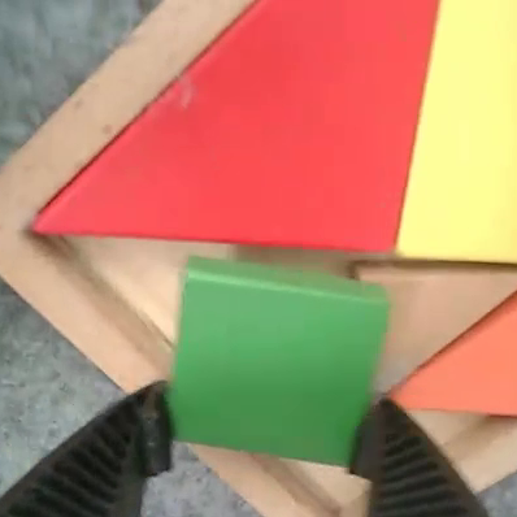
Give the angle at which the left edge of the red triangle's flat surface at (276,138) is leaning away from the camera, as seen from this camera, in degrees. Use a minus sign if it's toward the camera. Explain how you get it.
Normal (right, down, forward): [0.04, 0.28, -0.96]
Result: -4
